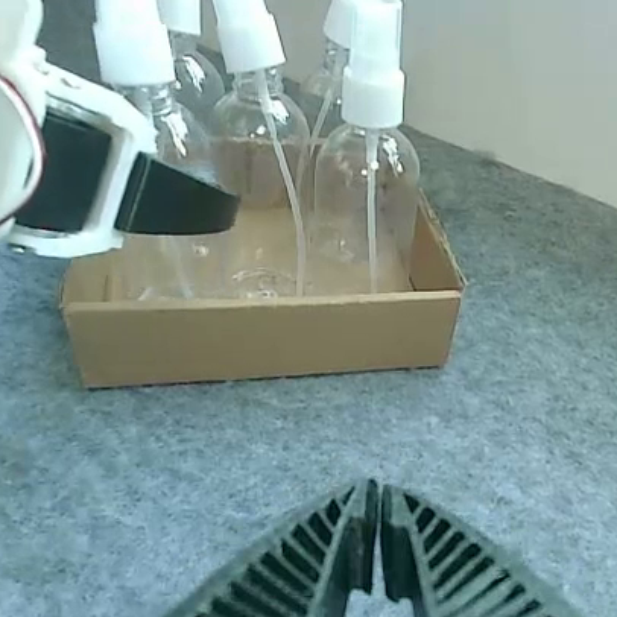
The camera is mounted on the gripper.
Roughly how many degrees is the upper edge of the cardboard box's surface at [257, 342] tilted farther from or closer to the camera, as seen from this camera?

42 deg closer.

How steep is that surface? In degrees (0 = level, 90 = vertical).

87 deg.

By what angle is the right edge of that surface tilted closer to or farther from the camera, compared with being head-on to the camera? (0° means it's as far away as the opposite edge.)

4 deg farther.

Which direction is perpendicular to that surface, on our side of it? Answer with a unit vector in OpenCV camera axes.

x=0.10, y=0.64, z=-0.76

